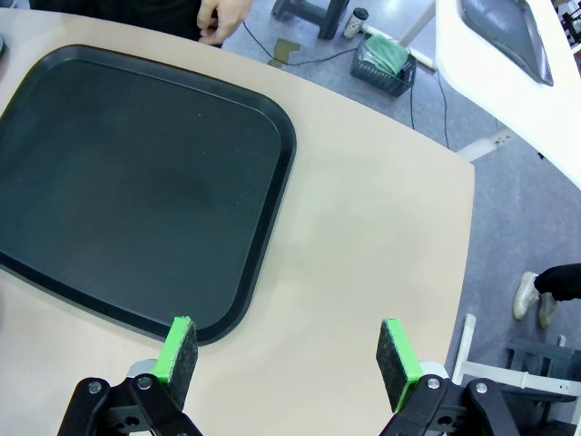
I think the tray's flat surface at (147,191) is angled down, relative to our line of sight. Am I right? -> nope
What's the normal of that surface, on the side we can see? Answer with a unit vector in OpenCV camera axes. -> (0.24, -0.20, -0.95)
